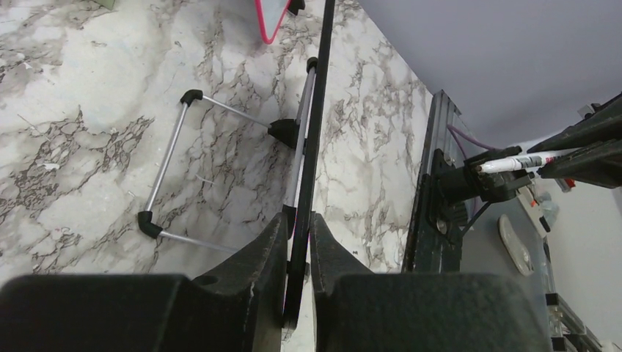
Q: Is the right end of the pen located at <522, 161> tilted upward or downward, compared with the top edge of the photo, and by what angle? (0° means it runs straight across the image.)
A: 10° up.
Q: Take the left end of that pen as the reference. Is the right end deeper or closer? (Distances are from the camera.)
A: Deeper.
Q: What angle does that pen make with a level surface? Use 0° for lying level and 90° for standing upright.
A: 26°.
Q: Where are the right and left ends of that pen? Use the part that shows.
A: <576, 151> and <476, 170>
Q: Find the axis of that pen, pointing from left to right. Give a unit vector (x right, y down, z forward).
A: [0.95, -0.15, 0.28]
